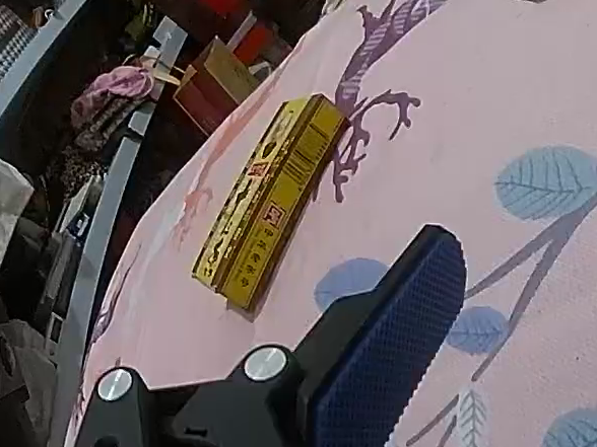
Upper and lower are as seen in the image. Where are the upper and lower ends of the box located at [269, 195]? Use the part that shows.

[322, 95] and [222, 297]

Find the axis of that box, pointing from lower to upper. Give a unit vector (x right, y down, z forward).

x=0.47, y=-0.87, z=0.16

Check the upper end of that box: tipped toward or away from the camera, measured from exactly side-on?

Away.

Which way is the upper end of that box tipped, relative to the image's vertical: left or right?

Right.

